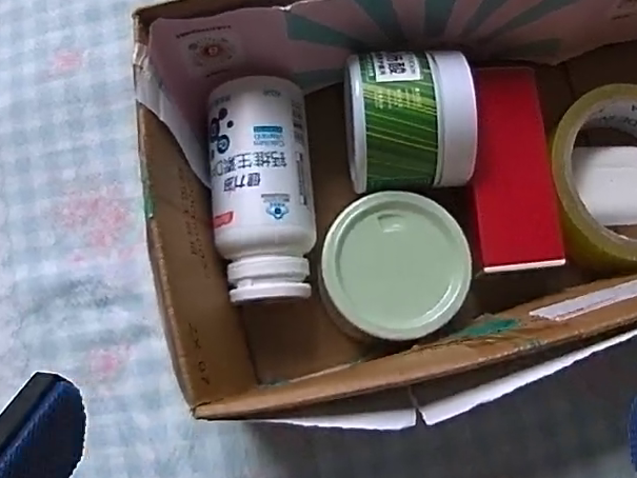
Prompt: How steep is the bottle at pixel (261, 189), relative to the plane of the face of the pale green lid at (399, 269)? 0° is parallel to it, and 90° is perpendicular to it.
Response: 6 deg.

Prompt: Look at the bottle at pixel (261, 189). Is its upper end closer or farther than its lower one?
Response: Farther.

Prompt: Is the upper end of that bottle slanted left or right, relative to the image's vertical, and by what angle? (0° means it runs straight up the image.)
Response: Left by 3 deg.

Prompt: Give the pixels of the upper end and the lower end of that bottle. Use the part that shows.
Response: (256, 76) and (269, 301)

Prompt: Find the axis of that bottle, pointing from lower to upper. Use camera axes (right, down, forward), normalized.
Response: (-0.07, -0.99, 0.13)

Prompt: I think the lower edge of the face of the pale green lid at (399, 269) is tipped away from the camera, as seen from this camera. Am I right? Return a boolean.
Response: False

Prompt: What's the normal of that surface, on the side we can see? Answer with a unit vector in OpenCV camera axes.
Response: (0.02, -0.24, -0.97)

